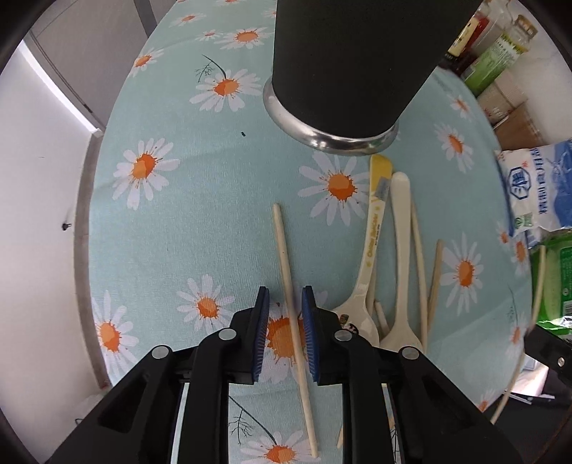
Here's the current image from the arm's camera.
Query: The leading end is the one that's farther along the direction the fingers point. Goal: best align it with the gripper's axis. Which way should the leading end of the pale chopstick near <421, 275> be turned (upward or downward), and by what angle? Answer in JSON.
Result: {"turn": "down", "degrees": 64}
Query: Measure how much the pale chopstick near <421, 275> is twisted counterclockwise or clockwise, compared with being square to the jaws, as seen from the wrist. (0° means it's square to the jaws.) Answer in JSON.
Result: {"direction": "CCW", "degrees": 5}
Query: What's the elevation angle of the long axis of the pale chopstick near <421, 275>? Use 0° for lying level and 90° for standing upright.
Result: 1 deg
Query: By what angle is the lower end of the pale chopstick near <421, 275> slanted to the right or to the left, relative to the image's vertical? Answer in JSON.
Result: {"direction": "right", "degrees": 5}
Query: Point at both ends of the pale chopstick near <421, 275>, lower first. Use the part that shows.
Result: <422, 352> and <409, 199>
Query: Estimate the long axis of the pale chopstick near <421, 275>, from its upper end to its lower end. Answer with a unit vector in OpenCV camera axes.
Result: [0.07, 0.97, -0.22]
